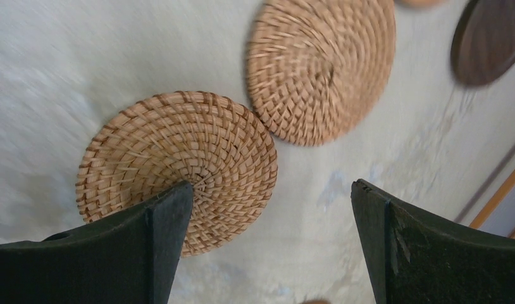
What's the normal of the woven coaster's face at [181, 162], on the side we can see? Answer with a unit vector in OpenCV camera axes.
(0.34, 0.43, -0.83)
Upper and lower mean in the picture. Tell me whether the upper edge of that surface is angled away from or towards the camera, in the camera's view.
Towards.
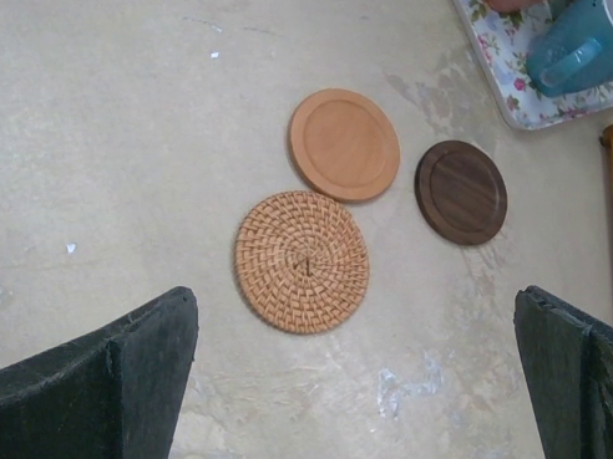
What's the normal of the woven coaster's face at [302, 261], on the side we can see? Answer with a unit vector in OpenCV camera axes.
(0.34, -0.24, -0.91)
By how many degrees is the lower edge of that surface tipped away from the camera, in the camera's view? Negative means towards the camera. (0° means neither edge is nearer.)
-11
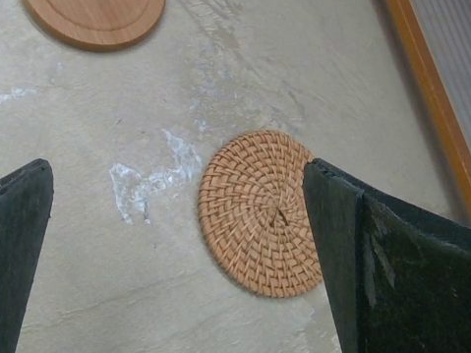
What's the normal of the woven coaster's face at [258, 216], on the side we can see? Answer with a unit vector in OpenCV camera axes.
(0.45, -0.18, -0.88)
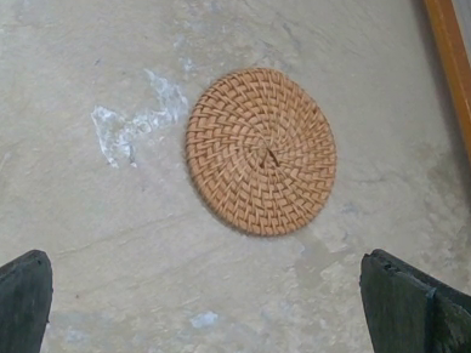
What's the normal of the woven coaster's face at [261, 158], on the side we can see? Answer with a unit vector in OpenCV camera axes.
(0.42, -0.13, -0.90)
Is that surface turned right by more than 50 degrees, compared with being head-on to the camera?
No.
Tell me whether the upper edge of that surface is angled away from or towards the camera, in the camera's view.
Away.
